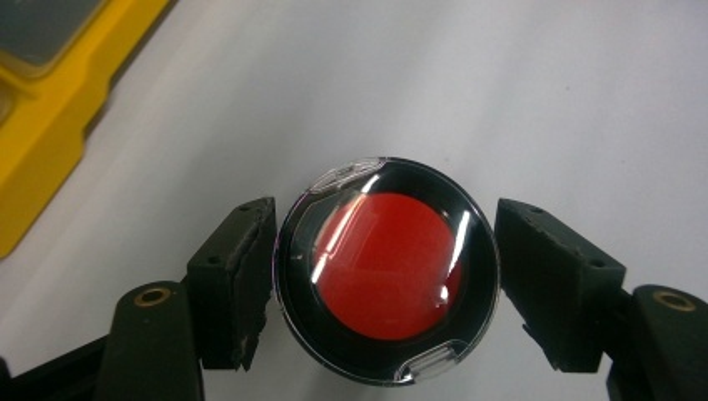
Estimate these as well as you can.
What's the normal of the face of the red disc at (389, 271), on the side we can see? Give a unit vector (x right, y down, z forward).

x=0.02, y=-0.29, z=-0.96

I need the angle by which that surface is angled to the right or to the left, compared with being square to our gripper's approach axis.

1 degree to the right

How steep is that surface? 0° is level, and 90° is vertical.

1 degree

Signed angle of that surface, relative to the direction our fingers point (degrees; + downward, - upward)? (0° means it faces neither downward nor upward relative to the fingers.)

-34

